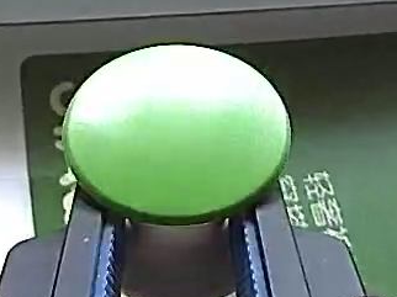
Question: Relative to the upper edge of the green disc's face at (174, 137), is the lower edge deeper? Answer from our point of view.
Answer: Nope.

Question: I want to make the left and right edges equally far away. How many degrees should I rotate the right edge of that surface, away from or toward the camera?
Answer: Turn it toward the camera by 1 deg.

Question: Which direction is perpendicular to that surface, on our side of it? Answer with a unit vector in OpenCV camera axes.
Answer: (0.04, -0.54, -0.84)

